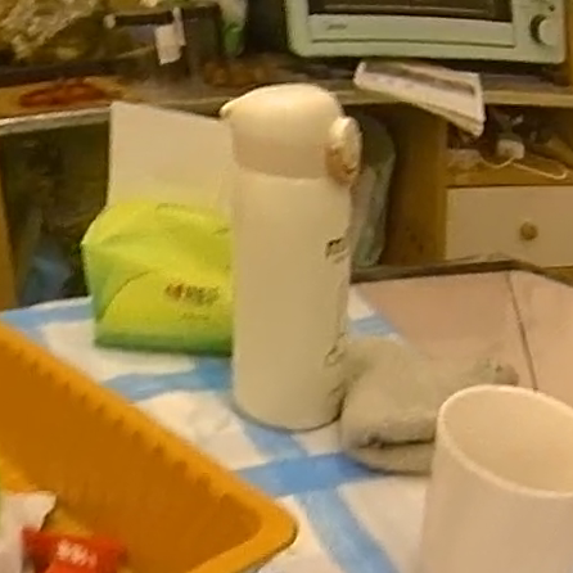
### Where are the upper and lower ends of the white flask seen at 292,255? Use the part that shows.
288,82 and 284,429

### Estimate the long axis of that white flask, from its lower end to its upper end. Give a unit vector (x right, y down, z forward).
(0.06, -0.93, -0.38)

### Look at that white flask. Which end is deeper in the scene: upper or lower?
The lower end.

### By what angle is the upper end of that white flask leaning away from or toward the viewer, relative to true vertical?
Away from the viewer by 1 degree.

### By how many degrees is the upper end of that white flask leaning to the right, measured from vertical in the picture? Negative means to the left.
1

